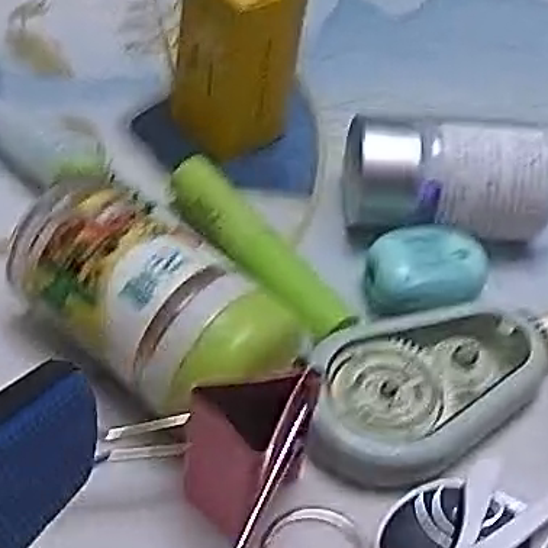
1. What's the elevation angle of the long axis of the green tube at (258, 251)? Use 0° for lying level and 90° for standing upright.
1 deg
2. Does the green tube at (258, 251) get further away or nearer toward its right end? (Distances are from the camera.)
Nearer
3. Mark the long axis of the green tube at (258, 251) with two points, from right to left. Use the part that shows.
(342, 332) and (175, 169)
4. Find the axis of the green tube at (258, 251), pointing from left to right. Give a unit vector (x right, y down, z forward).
x=0.64, y=0.62, z=-0.46
